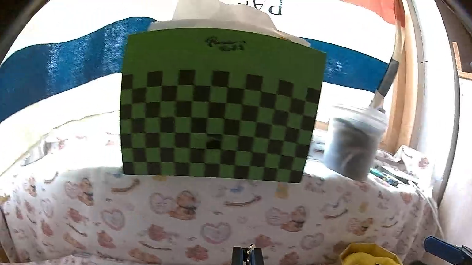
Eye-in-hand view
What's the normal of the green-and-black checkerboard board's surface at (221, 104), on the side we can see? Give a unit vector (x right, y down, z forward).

(0.10, 0.17, -0.98)

